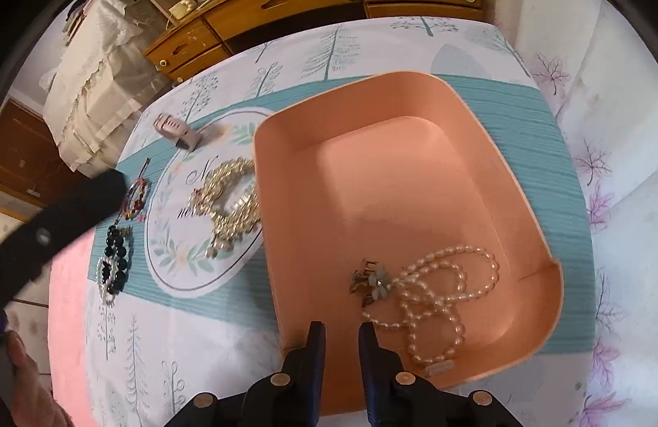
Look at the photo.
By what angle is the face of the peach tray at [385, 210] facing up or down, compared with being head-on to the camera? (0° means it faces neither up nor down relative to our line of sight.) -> Up by 23 degrees
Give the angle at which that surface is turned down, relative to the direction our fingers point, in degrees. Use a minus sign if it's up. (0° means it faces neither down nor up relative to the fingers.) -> -24
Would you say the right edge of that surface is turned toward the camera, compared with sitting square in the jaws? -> Yes
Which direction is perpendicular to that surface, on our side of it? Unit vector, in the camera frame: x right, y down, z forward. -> (-0.28, -0.37, -0.89)
